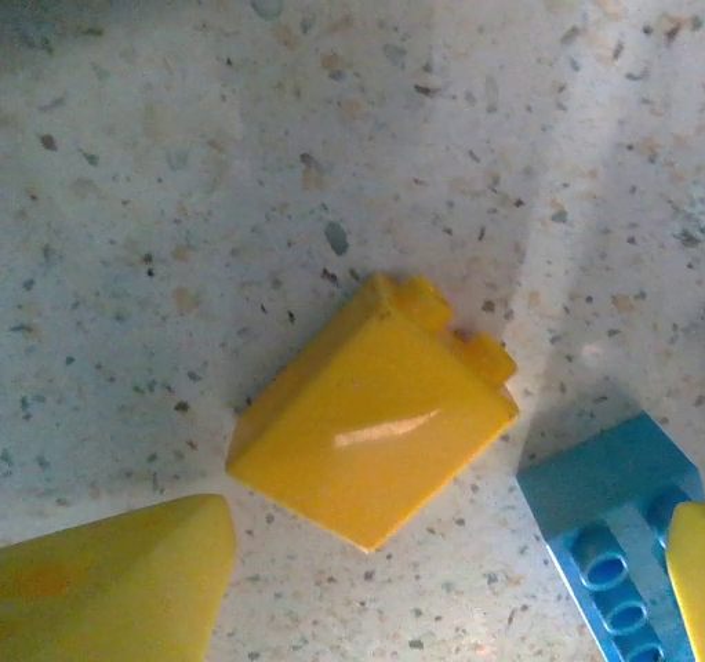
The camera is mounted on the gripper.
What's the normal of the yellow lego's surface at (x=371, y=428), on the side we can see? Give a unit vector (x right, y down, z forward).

[-0.01, 0.41, -0.91]

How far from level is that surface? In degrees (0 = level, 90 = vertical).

3°

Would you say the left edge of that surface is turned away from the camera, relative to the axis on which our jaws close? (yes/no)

no

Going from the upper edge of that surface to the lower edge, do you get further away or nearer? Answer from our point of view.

further away

